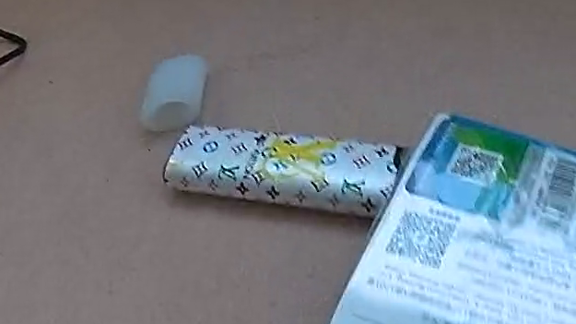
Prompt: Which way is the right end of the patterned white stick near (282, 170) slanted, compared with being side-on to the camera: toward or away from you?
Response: Toward me

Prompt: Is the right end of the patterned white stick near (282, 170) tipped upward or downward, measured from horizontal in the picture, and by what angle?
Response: Downward by 7 deg

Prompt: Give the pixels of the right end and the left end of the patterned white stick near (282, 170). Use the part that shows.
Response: (400, 185) and (165, 158)

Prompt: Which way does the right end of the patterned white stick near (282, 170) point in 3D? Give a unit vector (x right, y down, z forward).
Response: [0.93, 0.11, -0.34]

